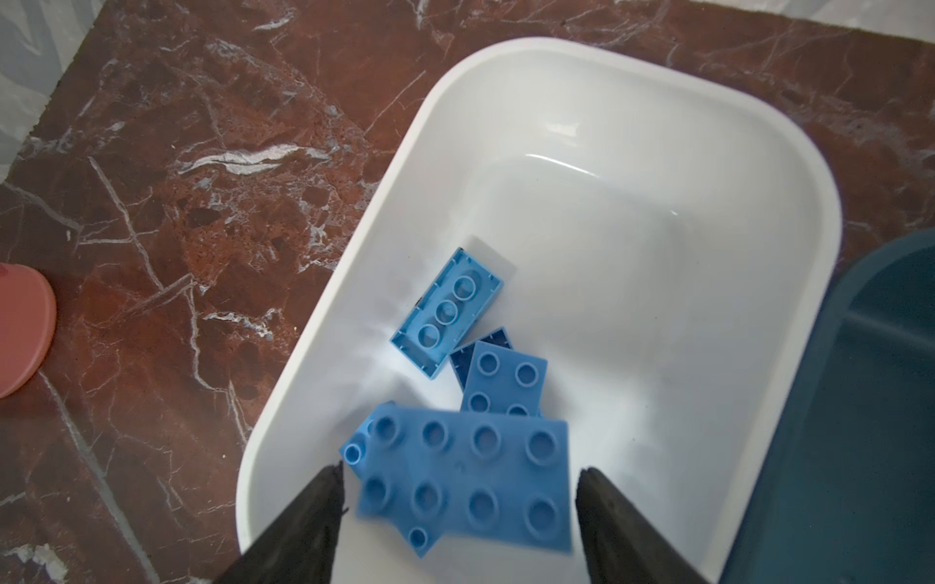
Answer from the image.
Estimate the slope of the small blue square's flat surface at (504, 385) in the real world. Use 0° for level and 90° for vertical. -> 1°
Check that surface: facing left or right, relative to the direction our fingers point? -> left
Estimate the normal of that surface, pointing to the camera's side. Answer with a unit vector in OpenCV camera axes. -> (-0.12, -0.20, -0.97)
